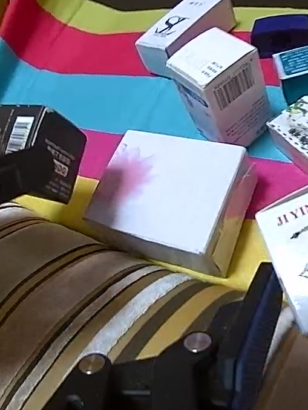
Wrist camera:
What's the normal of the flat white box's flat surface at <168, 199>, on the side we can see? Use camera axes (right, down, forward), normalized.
x=-0.46, y=-0.46, z=-0.76
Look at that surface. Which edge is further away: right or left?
The left edge.
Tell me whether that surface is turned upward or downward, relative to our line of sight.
Upward.
